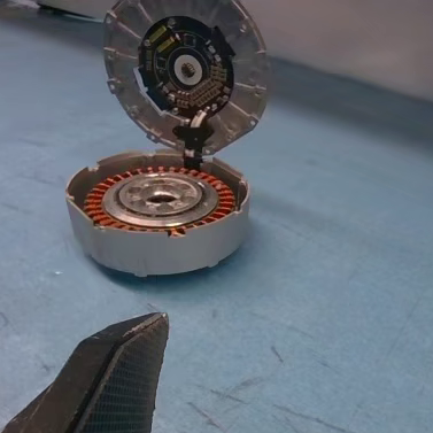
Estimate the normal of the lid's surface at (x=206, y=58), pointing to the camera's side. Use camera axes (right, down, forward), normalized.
(-0.24, 0.52, -0.82)

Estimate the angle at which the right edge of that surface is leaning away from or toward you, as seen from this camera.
toward by 15°

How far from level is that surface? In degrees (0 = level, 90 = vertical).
88°

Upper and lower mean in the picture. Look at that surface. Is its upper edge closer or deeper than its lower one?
closer

